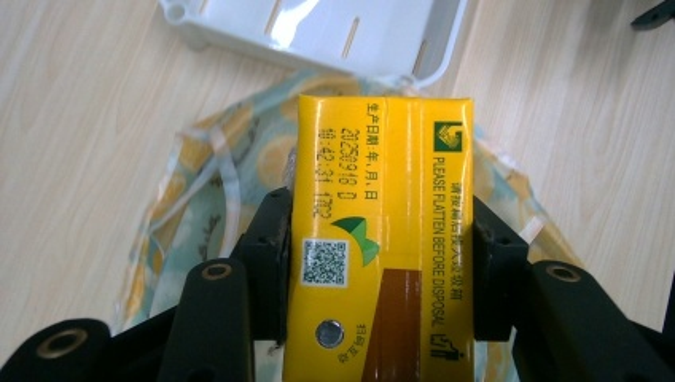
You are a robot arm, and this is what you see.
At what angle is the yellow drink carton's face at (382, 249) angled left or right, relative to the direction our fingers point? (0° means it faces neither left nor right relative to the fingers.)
1° right

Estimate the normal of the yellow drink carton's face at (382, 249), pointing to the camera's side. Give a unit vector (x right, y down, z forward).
x=0.01, y=-0.13, z=-0.99

